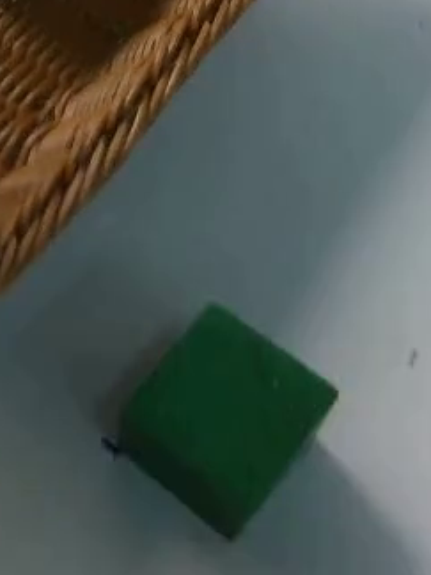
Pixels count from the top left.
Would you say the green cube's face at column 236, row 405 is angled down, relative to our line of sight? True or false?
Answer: false
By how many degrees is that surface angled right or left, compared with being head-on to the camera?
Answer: 8 degrees right
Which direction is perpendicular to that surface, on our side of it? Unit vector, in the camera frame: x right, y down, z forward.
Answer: [0.12, -0.41, -0.90]
